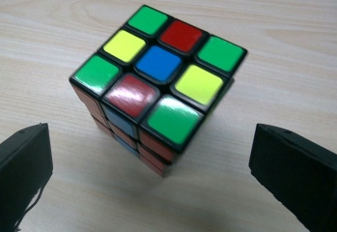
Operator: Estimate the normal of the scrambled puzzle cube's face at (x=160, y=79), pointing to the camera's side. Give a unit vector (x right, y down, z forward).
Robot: x=0.07, y=-0.37, z=-0.92
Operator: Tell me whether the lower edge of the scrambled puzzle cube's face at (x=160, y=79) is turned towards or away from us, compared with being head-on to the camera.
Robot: Towards us.
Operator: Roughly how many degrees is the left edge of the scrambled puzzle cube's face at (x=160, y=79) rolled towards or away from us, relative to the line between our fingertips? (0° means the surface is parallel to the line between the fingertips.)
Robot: Away from us by 6°.
